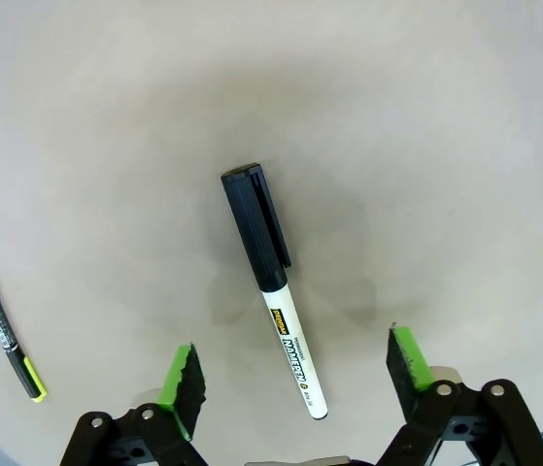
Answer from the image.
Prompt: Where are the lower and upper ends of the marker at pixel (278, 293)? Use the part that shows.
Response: (318, 420) and (240, 167)

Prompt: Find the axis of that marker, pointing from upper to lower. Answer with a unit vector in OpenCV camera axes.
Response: (0.26, 0.89, 0.36)

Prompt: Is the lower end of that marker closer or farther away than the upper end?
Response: farther away

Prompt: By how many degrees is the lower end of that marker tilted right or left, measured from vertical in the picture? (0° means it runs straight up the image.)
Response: 17° right

